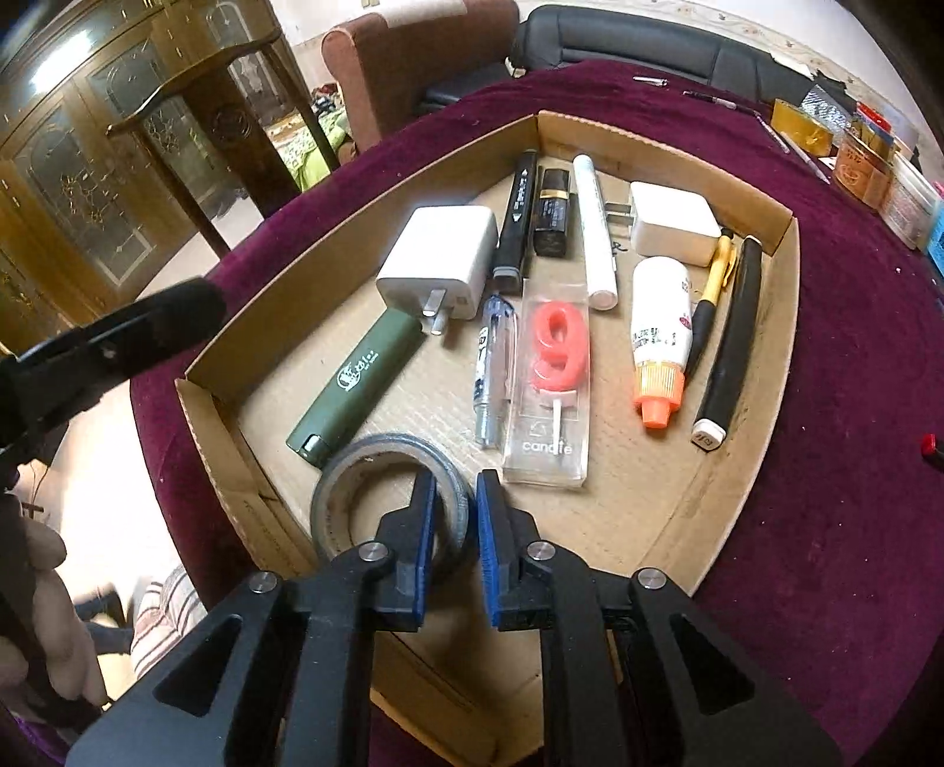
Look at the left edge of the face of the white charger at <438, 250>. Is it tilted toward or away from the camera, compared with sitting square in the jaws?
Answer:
Away
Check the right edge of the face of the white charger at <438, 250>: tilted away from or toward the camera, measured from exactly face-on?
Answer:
Toward
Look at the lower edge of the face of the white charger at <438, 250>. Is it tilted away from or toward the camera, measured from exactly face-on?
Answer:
Toward
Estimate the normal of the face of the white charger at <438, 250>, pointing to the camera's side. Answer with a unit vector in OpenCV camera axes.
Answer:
[-0.14, -0.48, -0.87]
